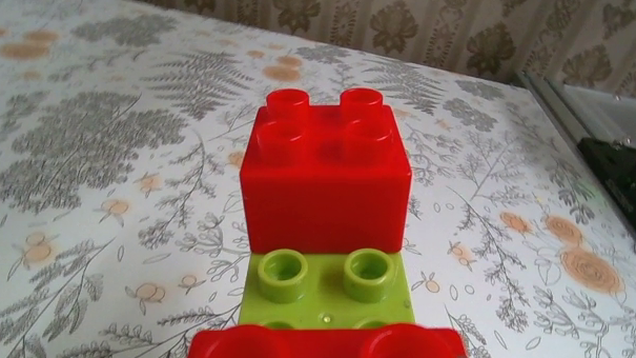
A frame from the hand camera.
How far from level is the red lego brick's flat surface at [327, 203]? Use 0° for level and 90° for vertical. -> 90°
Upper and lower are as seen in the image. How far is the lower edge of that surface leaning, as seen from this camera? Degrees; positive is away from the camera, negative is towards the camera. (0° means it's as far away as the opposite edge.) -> 37
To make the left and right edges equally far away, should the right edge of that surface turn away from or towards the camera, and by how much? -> 0°
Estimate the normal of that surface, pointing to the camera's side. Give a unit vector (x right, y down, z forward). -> x=-0.02, y=0.56, z=-0.83
